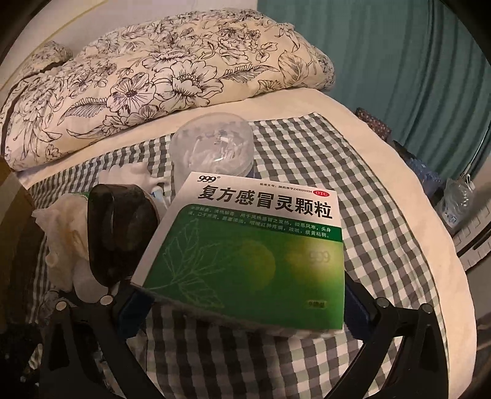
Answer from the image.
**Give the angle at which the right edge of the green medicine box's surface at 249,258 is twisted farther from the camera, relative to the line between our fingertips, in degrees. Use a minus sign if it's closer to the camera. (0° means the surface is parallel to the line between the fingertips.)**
-1

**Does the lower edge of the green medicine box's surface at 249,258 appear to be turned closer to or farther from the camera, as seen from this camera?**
closer

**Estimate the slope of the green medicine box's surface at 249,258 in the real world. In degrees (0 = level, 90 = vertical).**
2 deg

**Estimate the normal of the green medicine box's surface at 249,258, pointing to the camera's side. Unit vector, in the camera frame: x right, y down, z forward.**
(-0.01, -0.66, -0.75)

